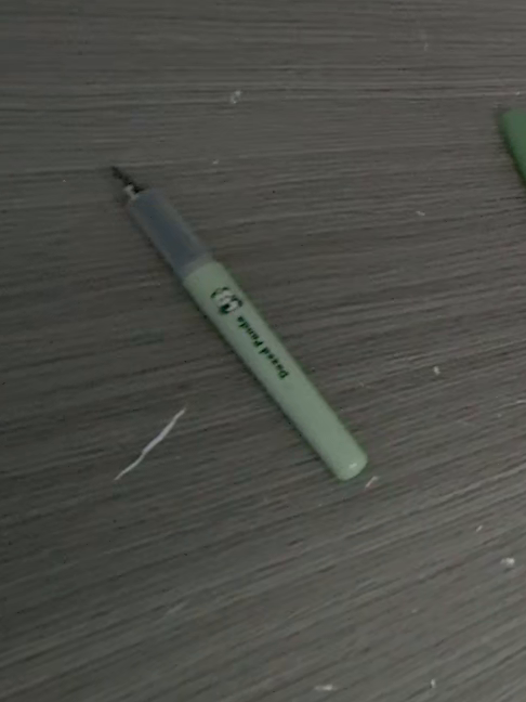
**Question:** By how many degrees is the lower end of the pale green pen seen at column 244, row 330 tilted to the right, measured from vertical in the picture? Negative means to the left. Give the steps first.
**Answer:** Ends: lower column 357, row 474; upper column 117, row 166
Result: 38

